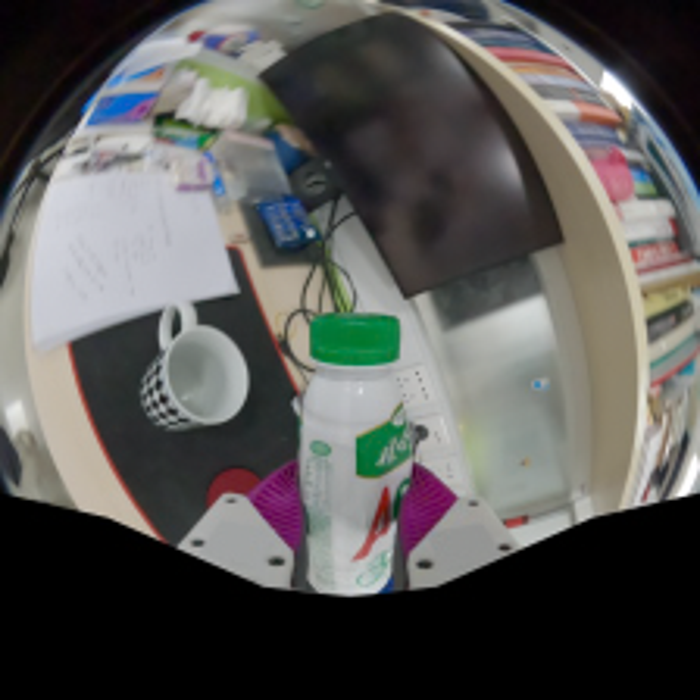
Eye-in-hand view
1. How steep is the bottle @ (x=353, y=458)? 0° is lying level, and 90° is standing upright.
19 degrees.
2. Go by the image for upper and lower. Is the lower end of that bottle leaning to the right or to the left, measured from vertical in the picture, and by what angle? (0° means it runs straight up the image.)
Left by 1 degree.
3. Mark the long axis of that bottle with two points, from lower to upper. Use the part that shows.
(x=352, y=595) and (x=354, y=314)
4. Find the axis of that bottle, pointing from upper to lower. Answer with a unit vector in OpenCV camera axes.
x=-0.01, y=1.00, z=0.06
